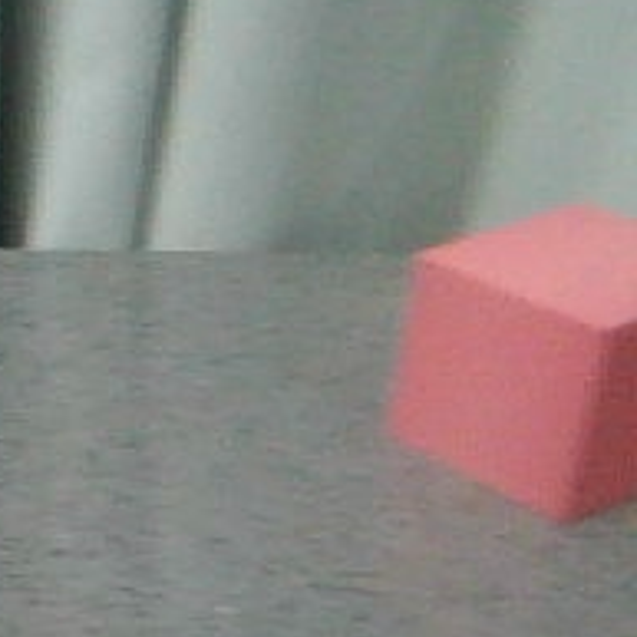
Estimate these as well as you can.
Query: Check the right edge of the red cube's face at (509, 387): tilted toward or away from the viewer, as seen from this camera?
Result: Toward
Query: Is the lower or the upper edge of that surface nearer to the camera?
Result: The upper edge
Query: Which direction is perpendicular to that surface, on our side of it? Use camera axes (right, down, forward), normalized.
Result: (-0.72, 0.25, -0.65)
